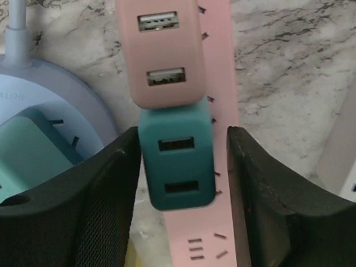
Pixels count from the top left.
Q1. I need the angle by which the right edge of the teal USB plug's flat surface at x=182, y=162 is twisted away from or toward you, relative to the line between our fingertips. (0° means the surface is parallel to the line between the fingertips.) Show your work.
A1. Normal (right, down, forward): x=0.01, y=0.45, z=-0.90
Line between the fingertips: x=1.00, y=0.00, z=-0.05
Result: away by 3°

